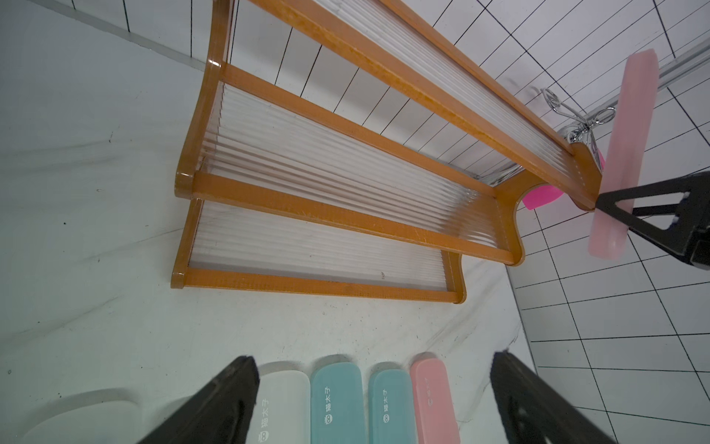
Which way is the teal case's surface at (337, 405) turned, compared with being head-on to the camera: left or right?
Right
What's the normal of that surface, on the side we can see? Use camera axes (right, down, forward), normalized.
[0.49, -0.31, -0.81]
